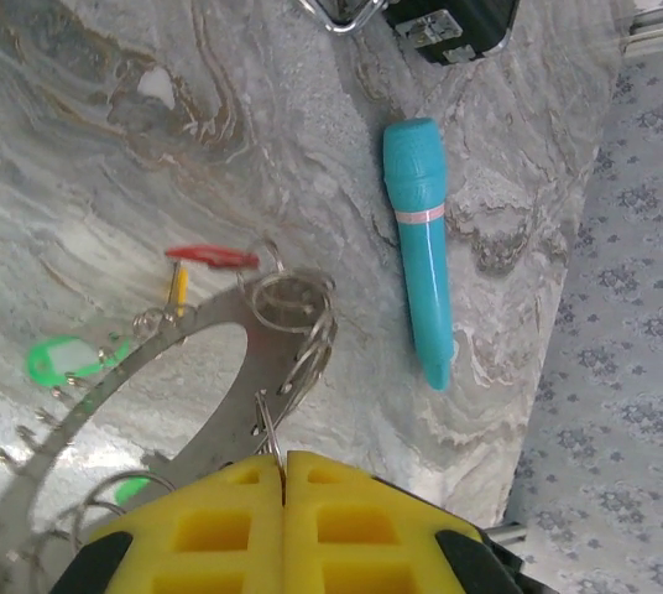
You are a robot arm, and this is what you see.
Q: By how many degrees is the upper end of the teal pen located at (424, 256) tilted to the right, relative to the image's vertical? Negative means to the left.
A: -7
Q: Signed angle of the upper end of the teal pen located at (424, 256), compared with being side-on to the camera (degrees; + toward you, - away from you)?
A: 28
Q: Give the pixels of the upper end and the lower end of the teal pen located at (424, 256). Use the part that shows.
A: (408, 120) and (439, 389)
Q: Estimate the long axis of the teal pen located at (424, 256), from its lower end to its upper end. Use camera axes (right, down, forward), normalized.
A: [-0.19, -0.86, -0.48]
